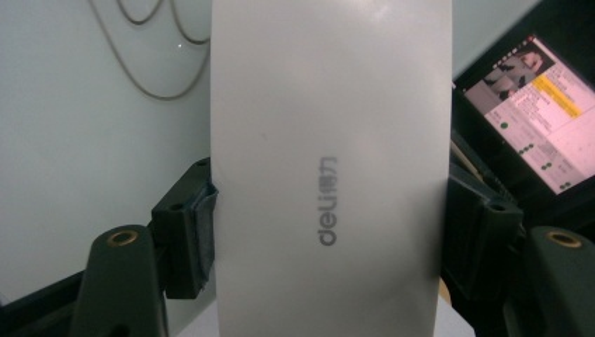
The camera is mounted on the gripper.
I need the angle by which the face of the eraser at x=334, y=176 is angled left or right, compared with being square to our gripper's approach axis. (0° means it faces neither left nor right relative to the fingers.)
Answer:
left by 1°
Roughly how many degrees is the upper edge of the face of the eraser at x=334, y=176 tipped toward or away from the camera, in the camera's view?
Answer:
toward the camera by 6°
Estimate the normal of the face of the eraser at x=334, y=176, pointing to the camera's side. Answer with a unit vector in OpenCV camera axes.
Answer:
(-0.02, 0.08, -1.00)
